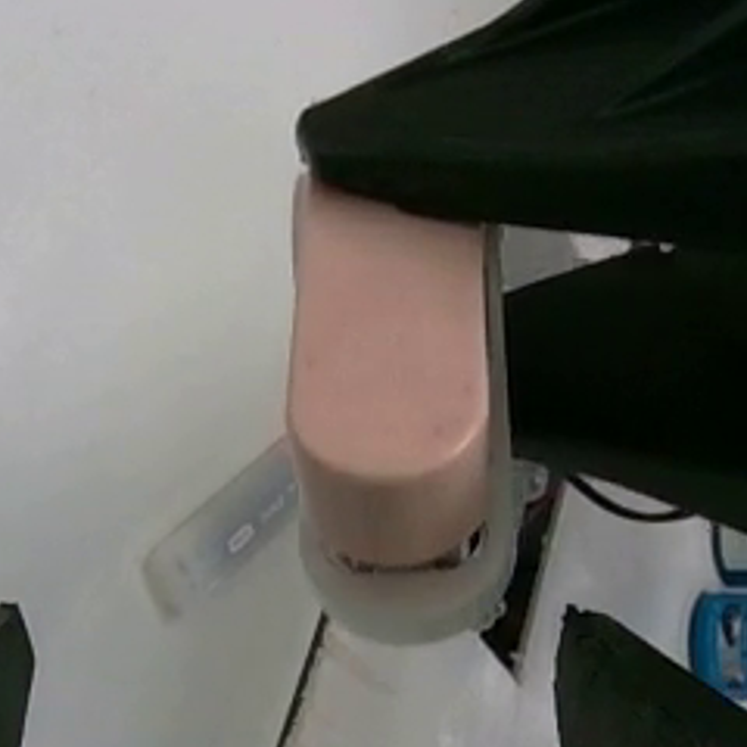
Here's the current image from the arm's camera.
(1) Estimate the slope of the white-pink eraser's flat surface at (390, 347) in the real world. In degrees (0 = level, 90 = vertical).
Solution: 61°.
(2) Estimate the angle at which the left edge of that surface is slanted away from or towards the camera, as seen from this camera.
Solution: Away by 3°.
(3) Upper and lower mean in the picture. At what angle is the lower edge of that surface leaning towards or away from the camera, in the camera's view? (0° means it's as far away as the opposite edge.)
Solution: Towards by 44°.
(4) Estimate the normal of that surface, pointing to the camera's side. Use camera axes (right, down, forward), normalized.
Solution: (-0.04, -0.67, -0.74)
